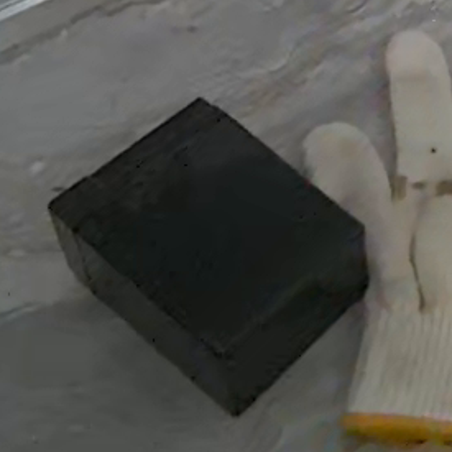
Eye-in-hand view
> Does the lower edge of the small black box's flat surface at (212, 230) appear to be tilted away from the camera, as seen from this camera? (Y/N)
N
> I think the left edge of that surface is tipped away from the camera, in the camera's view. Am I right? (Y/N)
Y
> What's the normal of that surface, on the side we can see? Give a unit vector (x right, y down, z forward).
[-0.23, -0.48, -0.84]
